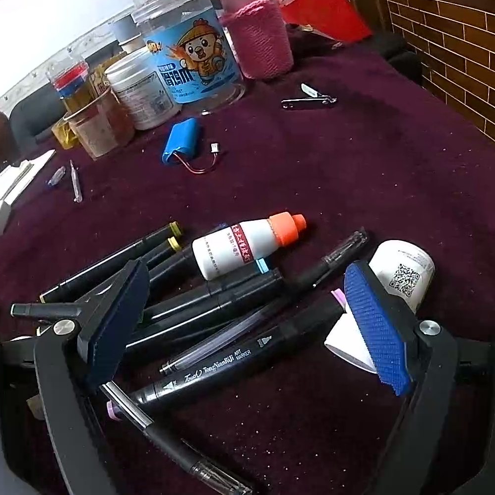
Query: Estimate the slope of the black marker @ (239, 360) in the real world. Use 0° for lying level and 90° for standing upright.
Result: 1 deg.
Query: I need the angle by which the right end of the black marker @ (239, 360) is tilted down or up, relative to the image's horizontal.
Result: 26 deg up.
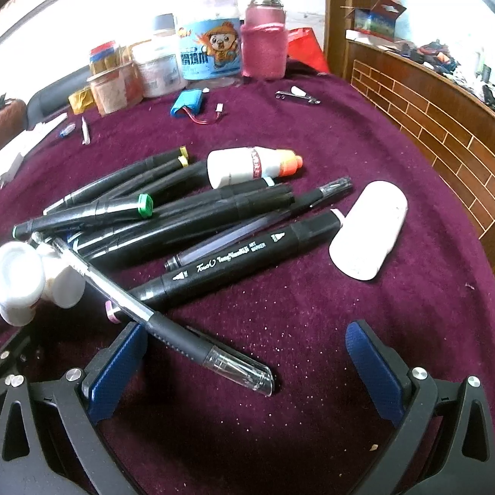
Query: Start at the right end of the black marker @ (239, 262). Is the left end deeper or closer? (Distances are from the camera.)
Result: Closer.
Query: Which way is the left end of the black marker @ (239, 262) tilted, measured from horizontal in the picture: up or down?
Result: Down.
